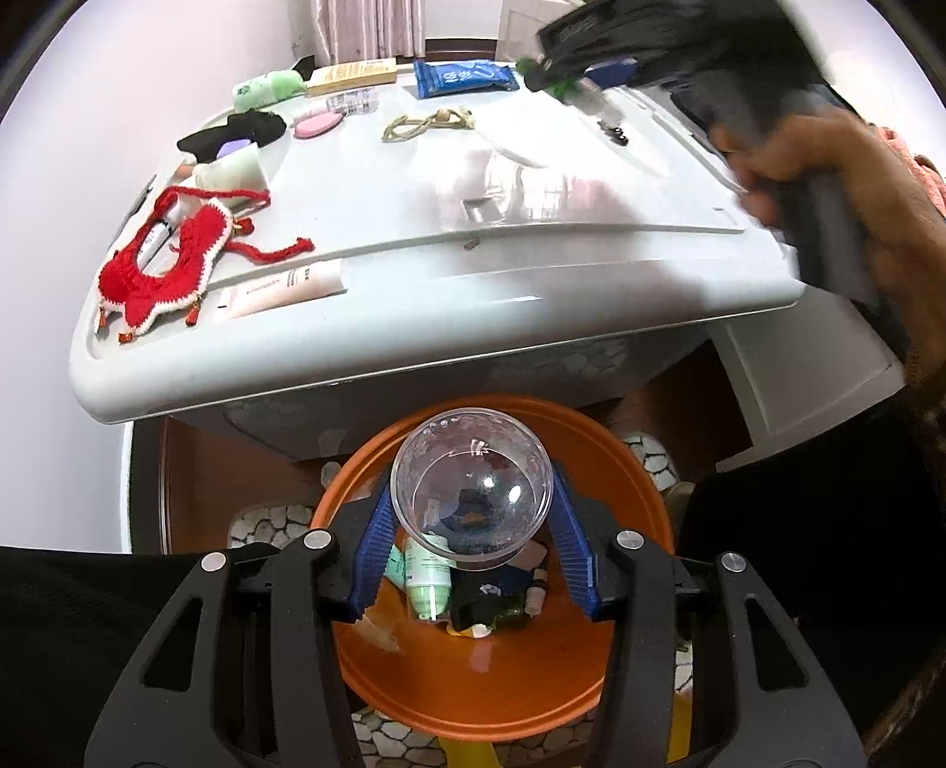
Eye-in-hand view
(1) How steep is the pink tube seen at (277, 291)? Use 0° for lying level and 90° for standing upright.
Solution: 7°.
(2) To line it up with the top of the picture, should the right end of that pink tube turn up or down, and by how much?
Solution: Turn it down by 16°.
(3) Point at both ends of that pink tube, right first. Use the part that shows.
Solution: (343, 274) and (212, 311)
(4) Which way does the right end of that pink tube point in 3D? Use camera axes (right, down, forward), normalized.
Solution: (0.99, -0.15, 0.01)
